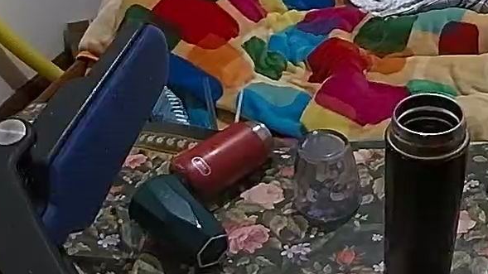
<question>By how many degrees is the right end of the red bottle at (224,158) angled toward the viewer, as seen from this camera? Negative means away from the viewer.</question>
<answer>-27</answer>
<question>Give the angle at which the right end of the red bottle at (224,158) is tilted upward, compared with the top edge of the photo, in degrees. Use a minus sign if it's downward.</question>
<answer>32</answer>
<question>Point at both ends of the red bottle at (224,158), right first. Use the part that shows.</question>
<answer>(269,129) and (180,185)</answer>
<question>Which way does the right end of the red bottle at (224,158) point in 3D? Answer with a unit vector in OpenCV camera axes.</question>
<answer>x=0.72, y=-0.48, z=0.50</answer>
